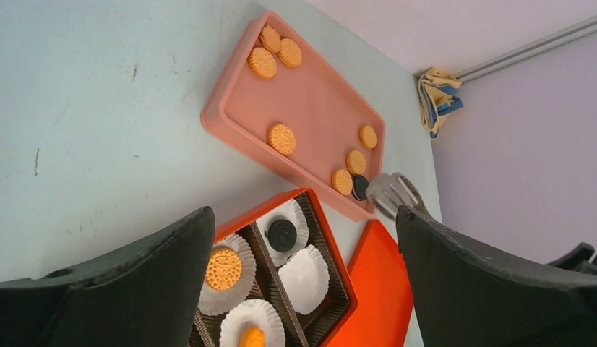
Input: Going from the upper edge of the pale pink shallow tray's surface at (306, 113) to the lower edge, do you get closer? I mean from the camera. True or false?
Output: true
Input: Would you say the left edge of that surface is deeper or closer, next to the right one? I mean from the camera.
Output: closer
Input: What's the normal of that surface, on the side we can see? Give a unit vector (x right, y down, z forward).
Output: x=0.66, y=-0.19, z=-0.73
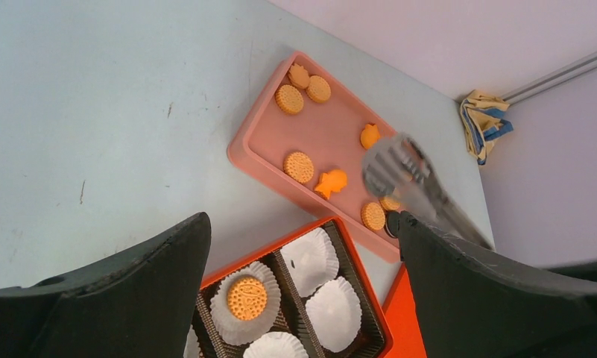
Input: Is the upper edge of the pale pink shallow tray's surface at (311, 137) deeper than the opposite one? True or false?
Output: true
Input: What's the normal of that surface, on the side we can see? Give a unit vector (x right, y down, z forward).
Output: x=0.54, y=-0.29, z=-0.79
